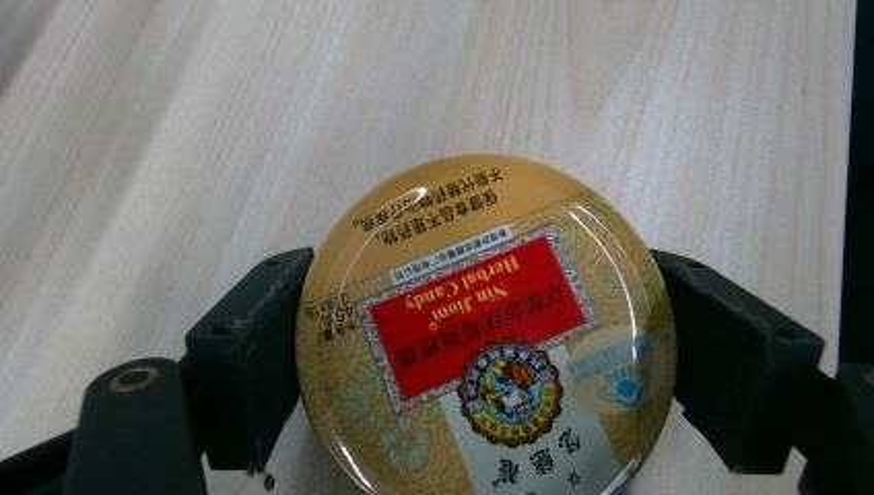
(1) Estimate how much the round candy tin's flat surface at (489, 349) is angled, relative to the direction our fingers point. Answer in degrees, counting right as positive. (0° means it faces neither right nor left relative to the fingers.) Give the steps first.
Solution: Normal (right, down, forward): x=-0.02, y=-0.23, z=-0.97
Fingers: x=0.00, y=-0.30, z=0.95
Result: -1
